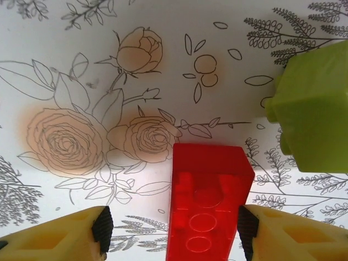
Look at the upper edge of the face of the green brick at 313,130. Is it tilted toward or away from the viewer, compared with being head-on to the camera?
Toward the viewer.

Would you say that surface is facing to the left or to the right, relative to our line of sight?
To the left.

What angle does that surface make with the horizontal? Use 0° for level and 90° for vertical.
35 degrees.

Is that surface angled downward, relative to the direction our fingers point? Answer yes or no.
Yes.

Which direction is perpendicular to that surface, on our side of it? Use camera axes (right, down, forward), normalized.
x=-0.51, y=0.63, z=-0.58

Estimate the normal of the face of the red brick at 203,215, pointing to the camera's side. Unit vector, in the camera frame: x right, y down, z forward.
x=0.00, y=0.46, z=-0.89

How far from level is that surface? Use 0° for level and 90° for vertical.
1 degree.

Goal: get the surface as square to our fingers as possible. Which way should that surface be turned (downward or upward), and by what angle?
Turn it 3 degrees upward.

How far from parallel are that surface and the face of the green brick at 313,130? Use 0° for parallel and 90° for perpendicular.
36 degrees.

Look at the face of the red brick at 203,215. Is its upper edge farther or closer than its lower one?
Closer.

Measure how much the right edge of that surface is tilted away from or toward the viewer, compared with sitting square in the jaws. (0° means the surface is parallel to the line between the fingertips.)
1 degree toward the viewer.

